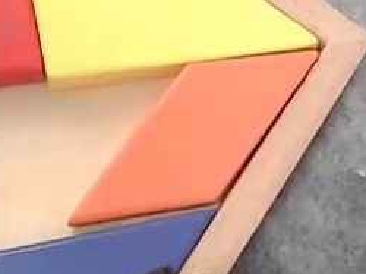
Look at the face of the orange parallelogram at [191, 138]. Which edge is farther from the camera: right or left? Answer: The right edge
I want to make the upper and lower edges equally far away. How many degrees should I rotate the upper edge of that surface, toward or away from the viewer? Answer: Turn it 14 degrees toward the viewer
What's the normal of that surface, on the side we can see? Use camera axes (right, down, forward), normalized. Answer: (0.13, -0.24, -0.96)
